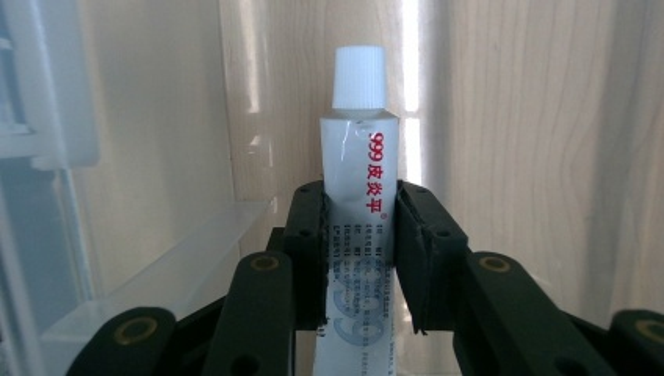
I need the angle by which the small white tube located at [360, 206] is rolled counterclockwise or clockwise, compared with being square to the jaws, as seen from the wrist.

counterclockwise by 1 degree

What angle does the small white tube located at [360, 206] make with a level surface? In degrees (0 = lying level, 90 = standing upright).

6 degrees

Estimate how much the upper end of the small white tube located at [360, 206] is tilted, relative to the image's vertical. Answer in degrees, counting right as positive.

0

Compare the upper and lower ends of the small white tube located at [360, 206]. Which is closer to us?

the upper end

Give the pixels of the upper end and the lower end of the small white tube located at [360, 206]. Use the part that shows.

[359, 46] and [361, 375]

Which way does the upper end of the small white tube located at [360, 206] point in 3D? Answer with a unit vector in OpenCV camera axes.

[-0.01, -1.00, -0.09]

